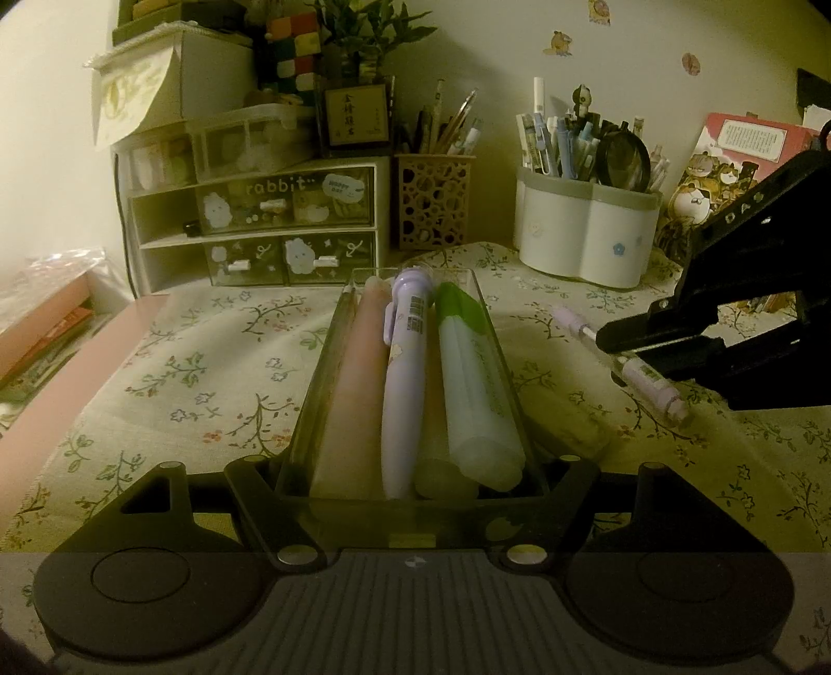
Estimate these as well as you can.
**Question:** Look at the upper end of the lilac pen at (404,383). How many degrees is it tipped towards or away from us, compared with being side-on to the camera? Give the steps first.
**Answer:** Ends: upper (412,267); lower (397,500)
Axis, lower to upper (right, down, forward): x=0.02, y=-0.59, z=0.81
Result: away from us by 53 degrees

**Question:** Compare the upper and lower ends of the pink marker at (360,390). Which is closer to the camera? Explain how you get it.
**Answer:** Ends: upper (378,277); lower (345,502)
Axis, lower to upper (right, down, forward): x=0.00, y=-0.58, z=0.81
Result: the lower end

